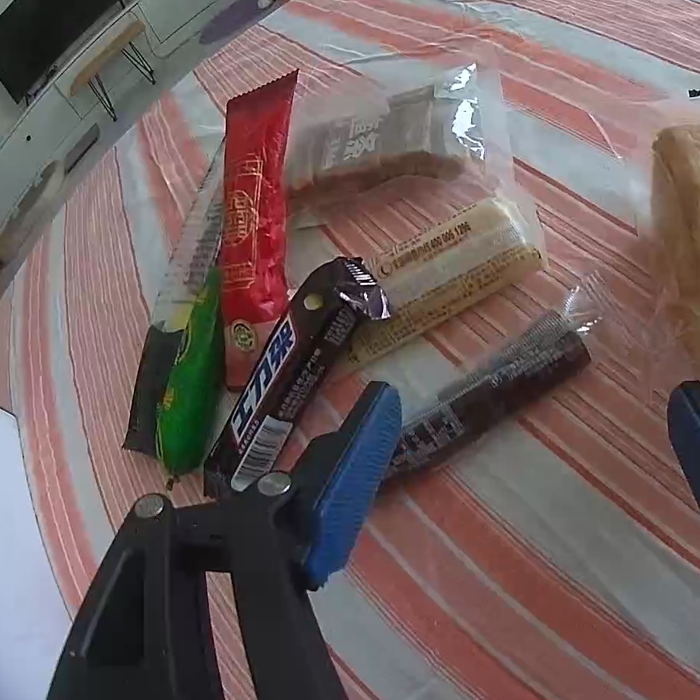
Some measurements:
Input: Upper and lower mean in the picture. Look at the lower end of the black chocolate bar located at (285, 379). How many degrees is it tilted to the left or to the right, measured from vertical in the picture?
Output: 31° left.
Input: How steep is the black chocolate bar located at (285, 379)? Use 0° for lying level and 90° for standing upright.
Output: 8°.
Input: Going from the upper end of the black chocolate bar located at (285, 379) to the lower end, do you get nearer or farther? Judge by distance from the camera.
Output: Farther.
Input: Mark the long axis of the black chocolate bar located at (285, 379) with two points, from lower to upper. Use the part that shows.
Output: (218, 502) and (362, 259)
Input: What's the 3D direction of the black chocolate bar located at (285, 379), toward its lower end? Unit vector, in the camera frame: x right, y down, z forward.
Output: (-0.55, 0.83, 0.11)
